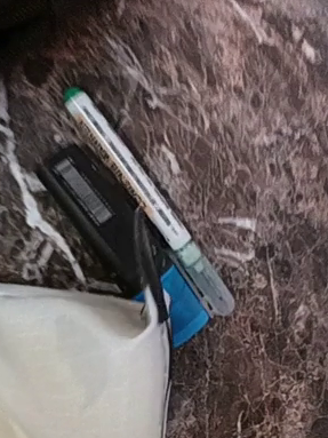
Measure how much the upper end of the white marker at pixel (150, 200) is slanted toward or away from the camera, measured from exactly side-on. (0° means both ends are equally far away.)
3 degrees toward
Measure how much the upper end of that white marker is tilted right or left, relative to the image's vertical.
36 degrees left
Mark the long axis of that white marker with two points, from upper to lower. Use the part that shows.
(66, 90) and (227, 315)
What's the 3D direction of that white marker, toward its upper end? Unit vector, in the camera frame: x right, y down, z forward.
x=-0.57, y=-0.81, z=-0.10
